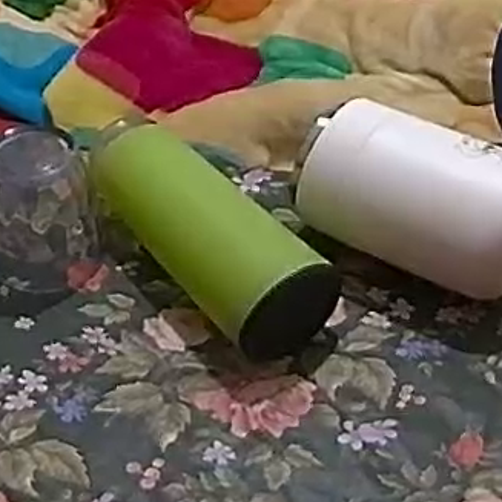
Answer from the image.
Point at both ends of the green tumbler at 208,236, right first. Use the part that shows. 313,335 and 105,132
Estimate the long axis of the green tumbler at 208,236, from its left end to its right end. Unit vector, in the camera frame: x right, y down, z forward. (0.59, 0.58, -0.56)
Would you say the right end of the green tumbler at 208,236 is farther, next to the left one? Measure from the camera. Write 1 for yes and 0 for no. 0
